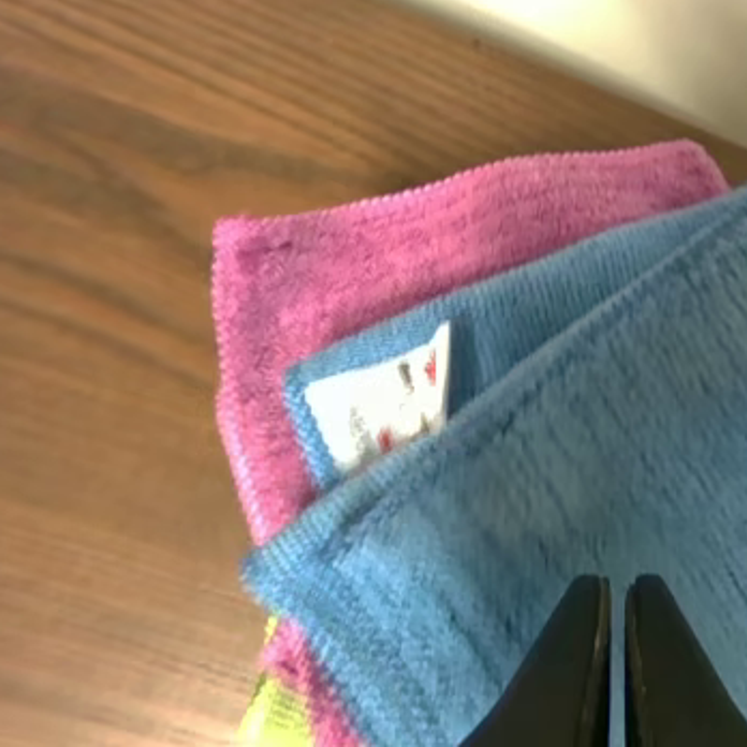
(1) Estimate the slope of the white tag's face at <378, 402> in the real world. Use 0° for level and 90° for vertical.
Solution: 13 degrees
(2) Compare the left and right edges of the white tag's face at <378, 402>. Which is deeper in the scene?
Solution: The left edge
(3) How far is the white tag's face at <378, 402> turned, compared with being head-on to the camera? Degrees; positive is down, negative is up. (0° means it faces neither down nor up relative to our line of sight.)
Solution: -17
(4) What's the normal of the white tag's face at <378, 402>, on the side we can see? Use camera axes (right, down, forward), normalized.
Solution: [-0.26, -0.32, -0.91]
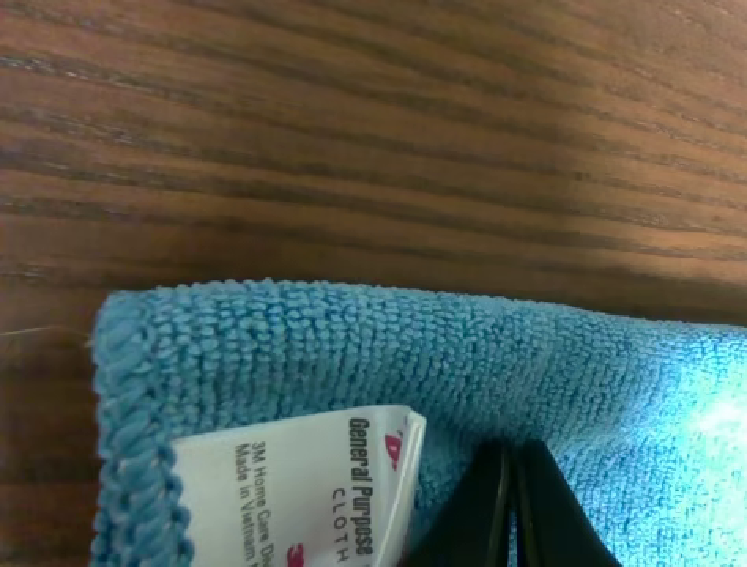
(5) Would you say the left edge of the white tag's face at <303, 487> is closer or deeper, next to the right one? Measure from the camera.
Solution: Closer
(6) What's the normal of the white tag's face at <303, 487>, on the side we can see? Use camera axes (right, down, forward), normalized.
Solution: [0.25, -0.04, -0.97]
